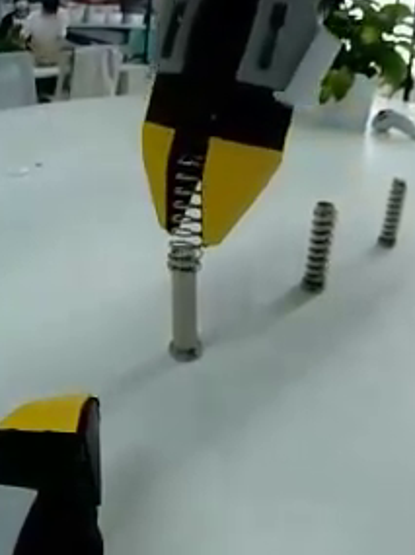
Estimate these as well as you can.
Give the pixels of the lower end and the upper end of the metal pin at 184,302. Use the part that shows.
186,359 and 184,244
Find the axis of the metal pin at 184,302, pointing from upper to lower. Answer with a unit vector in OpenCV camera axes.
[-0.03, 0.84, 0.54]
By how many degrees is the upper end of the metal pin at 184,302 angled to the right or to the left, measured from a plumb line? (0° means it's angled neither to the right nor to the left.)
To the right by 1°
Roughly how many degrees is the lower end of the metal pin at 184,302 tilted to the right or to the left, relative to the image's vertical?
To the right by 1°
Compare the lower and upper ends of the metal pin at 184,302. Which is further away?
The lower end
